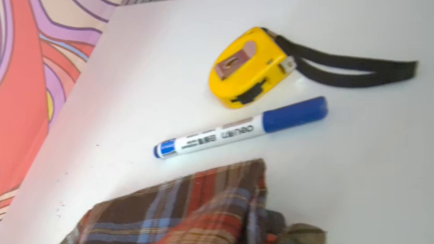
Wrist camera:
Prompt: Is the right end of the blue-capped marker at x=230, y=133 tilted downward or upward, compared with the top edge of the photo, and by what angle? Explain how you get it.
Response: Ends: right x=327, y=107; left x=154, y=154
Result: up by 15 degrees

